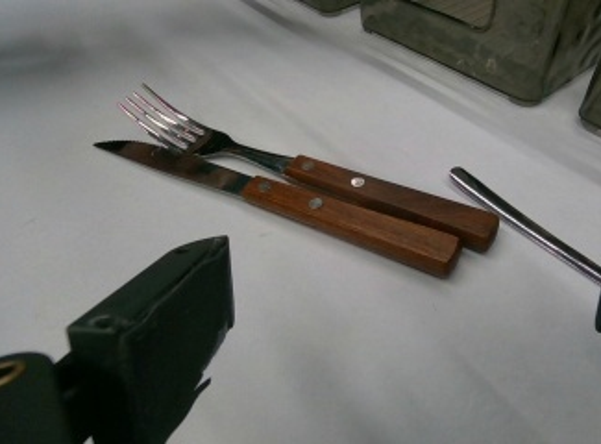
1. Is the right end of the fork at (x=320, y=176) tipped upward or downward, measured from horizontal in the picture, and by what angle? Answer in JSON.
{"direction": "down", "degrees": 17}
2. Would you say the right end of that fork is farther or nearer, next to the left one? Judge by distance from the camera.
nearer
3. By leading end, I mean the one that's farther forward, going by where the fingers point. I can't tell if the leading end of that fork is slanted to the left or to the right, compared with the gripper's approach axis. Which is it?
left
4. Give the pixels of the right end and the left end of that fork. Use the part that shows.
(x=497, y=230) and (x=116, y=114)
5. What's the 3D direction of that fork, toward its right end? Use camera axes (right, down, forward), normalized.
x=0.78, y=0.30, z=-0.55
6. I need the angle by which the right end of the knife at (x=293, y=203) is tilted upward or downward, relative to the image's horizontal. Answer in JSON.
{"direction": "down", "degrees": 19}
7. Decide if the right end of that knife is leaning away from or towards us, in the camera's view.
towards
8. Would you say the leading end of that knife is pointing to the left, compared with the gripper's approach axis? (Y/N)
Y
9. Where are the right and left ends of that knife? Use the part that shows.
(x=457, y=259) and (x=98, y=136)
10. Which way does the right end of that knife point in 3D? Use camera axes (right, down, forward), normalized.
x=0.80, y=0.29, z=-0.53
